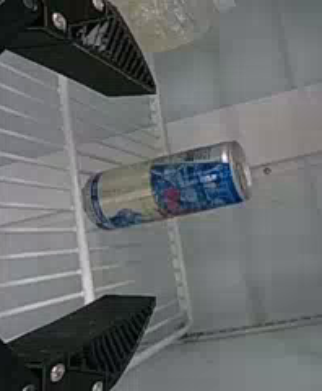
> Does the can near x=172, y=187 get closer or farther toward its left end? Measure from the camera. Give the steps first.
Ends: left x=84, y=208; right x=249, y=168
Axis, right to left (right, down, forward): [-0.86, 0.21, 0.47]
Result: Farther
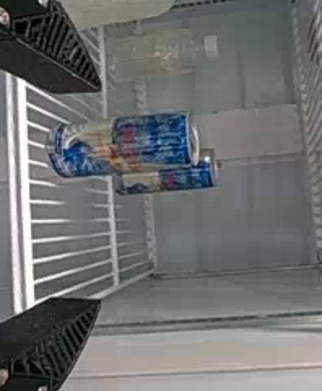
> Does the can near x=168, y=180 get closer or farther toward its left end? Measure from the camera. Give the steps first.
Ends: left x=115, y=187; right x=219, y=173
Axis, right to left (right, down, forward): [-0.95, 0.12, 0.28]
Result: Farther
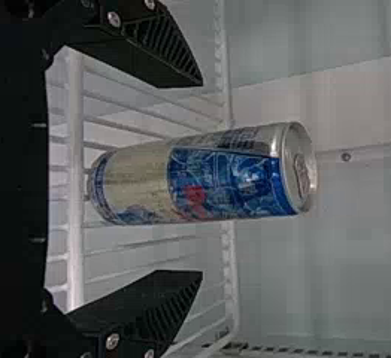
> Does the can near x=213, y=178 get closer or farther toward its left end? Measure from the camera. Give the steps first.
Ends: left x=88, y=194; right x=315, y=165
Axis, right to left (right, down, forward): [-0.79, 0.11, 0.60]
Result: Farther
